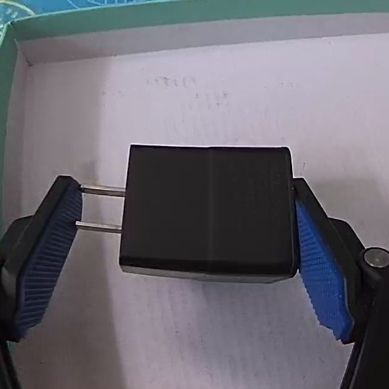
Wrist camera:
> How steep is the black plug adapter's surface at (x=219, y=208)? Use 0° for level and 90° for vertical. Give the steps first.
Normal (right, down, forward): [-0.09, -0.32, -0.94]
Up: [0.11, -0.26, -0.96]
Result: 12 degrees
